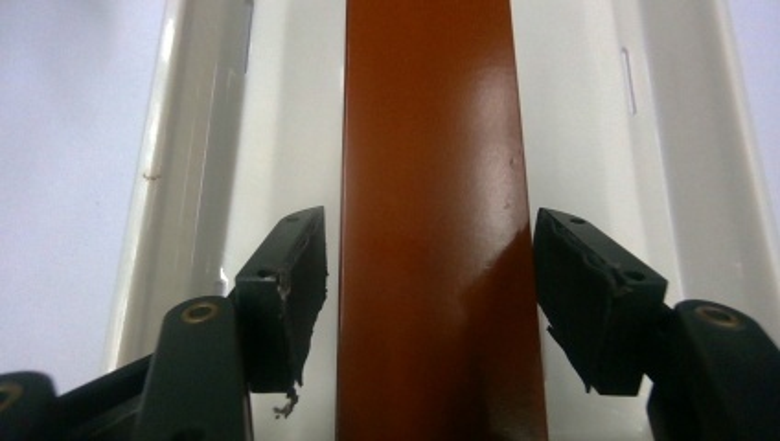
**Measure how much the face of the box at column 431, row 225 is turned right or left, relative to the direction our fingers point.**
3 degrees right.

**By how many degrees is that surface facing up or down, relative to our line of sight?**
10 degrees up.

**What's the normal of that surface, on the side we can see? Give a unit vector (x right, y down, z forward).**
[0.06, -0.19, -0.98]

